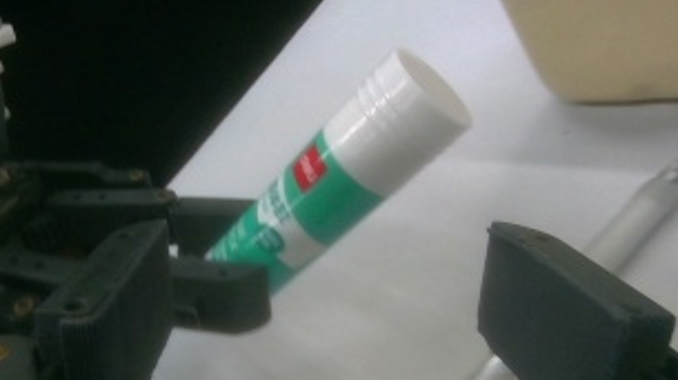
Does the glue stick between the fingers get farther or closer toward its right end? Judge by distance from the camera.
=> Closer
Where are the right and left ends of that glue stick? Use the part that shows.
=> (444,81) and (228,279)
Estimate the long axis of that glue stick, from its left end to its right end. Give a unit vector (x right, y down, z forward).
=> [0.67, -0.60, -0.44]
